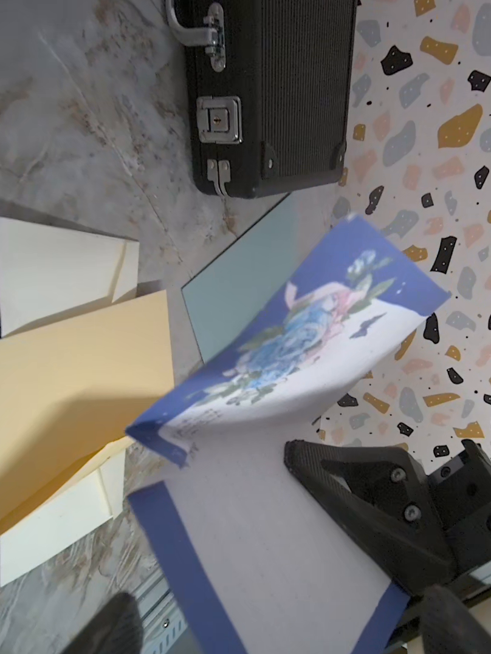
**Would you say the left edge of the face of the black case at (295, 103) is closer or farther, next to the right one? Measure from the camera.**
closer

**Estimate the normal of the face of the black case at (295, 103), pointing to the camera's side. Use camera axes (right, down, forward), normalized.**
x=0.84, y=0.20, z=-0.51

